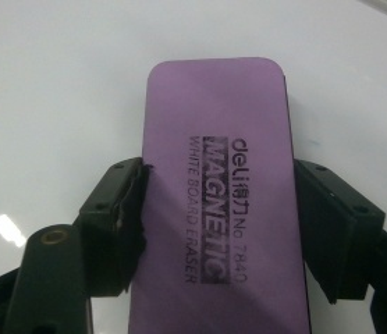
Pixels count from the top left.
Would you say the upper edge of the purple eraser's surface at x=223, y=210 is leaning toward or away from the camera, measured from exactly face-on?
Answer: away
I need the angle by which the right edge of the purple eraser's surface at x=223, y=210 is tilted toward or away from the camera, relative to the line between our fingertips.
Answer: toward by 4°
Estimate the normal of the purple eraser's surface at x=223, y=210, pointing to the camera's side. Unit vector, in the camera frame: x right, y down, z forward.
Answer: x=-0.04, y=-0.31, z=-0.95
